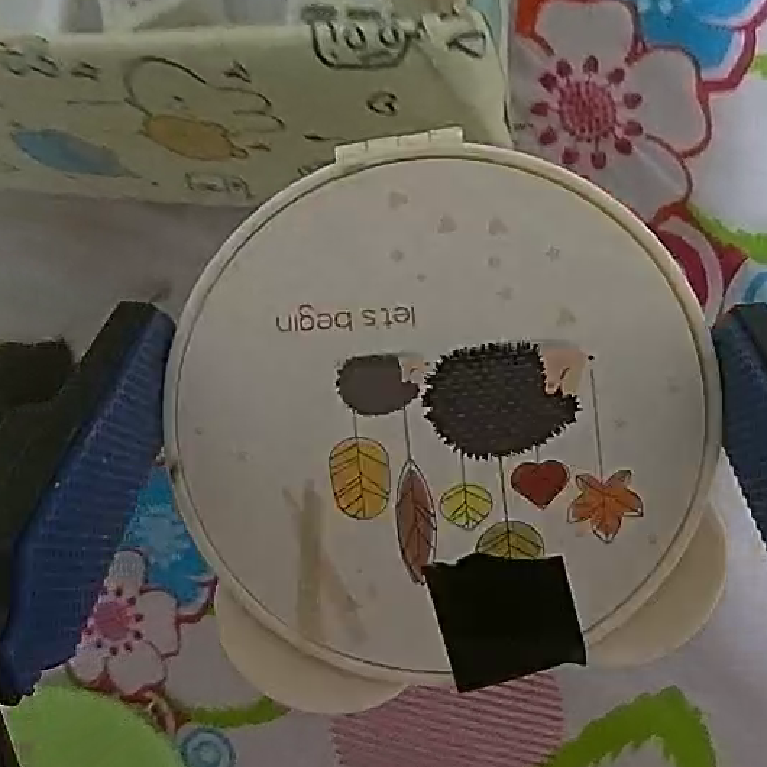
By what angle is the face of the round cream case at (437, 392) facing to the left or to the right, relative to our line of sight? left by 1 degree
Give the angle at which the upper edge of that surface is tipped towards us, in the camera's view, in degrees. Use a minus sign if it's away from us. 2
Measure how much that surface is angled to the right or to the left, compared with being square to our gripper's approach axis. left by 1 degree
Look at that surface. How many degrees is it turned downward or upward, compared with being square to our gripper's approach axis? up by 33 degrees
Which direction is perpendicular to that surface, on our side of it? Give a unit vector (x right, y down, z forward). (-0.07, 0.02, -1.00)
